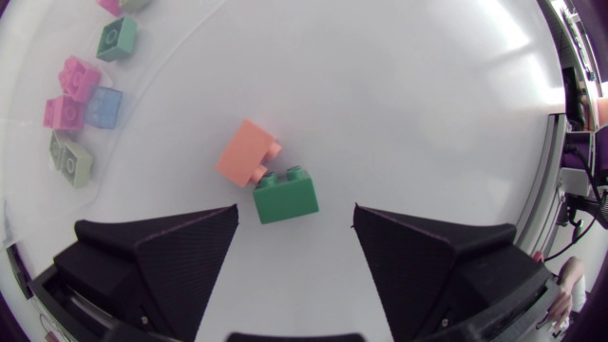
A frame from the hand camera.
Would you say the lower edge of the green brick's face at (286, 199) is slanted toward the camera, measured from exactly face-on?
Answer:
no
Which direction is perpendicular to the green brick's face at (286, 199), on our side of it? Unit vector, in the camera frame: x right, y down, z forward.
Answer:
(0.07, 0.13, -0.99)
